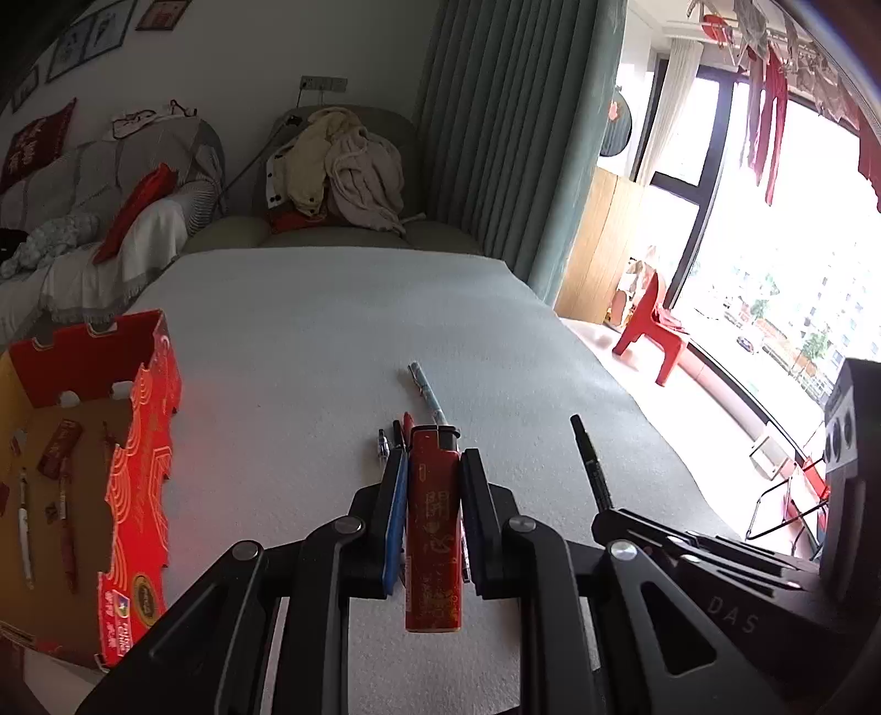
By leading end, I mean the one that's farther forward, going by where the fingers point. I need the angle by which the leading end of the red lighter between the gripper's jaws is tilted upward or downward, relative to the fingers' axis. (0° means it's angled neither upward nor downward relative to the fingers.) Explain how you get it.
Ends: upper (433, 424); lower (435, 632)
Axis, lower to upper (right, down, forward): (-0.02, -0.84, 0.55)
Fingers: (-0.04, -0.21, 0.98)
Result: Upward by 44 deg
